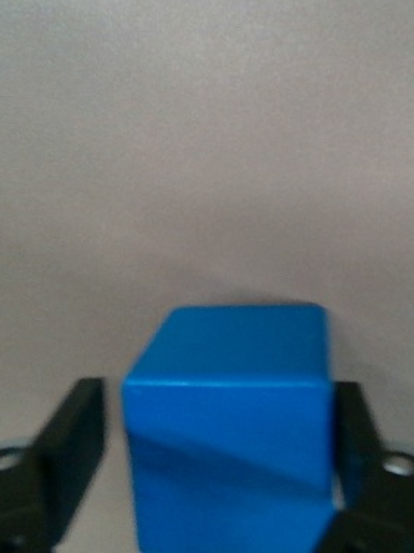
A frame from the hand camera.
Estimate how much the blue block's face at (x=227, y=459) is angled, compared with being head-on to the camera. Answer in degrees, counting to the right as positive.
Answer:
-7
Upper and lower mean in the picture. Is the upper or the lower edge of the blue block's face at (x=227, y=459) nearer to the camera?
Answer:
Upper.
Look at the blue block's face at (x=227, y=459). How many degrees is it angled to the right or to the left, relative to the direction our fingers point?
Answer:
Left by 4°.
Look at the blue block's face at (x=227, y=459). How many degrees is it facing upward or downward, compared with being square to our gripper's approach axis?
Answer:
Down by 4°.
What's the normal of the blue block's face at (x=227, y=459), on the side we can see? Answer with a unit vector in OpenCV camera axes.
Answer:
(-0.14, 0.32, -0.94)
